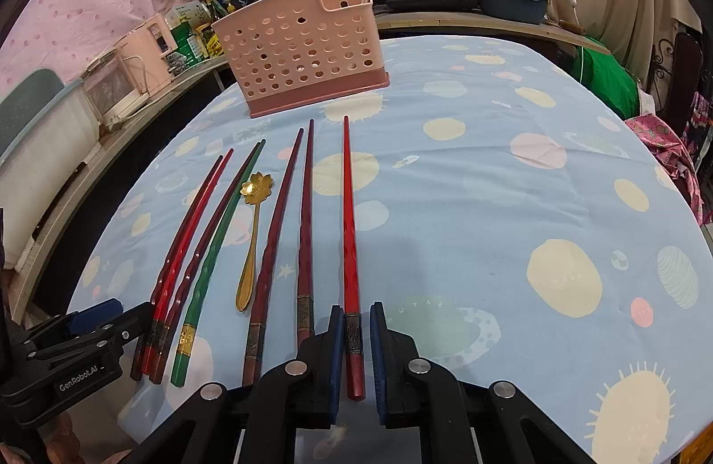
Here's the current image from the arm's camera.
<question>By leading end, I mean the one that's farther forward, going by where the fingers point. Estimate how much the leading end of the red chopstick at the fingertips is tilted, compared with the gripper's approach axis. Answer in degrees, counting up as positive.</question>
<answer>37</answer>
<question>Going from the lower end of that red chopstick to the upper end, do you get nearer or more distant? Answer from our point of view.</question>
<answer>more distant</answer>
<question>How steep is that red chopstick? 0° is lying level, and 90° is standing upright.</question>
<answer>1 deg</answer>
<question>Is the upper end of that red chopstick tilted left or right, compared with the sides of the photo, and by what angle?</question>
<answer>2 deg left</answer>
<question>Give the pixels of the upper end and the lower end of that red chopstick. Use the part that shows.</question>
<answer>(346,116) and (356,400)</answer>
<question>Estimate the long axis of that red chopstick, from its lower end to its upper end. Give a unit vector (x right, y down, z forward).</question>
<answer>(-0.04, -0.75, 0.66)</answer>
